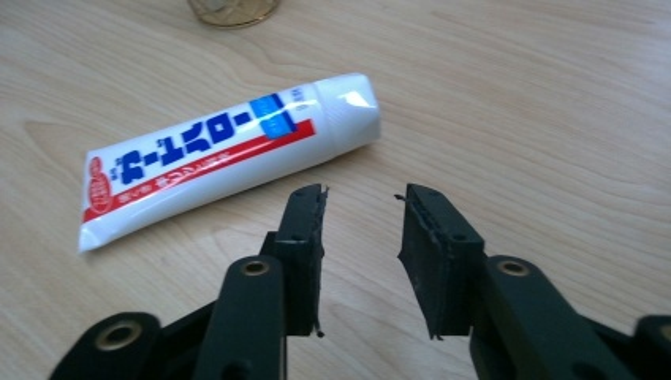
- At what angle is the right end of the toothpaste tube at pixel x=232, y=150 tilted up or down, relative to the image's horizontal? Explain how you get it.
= Ends: right x=374, y=100; left x=58, y=211
Result: up by 19°
